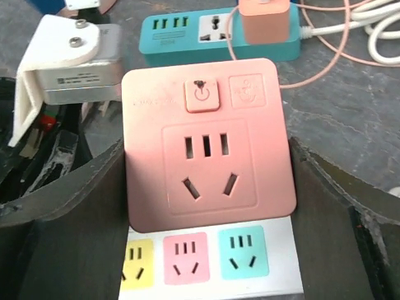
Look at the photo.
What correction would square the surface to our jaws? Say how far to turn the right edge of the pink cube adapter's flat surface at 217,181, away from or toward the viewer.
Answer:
turn it 3 deg toward the viewer
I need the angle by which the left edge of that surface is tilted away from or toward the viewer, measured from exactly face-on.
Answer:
3 deg toward
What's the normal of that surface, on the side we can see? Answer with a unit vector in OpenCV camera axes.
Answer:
[0.00, -0.03, -1.00]
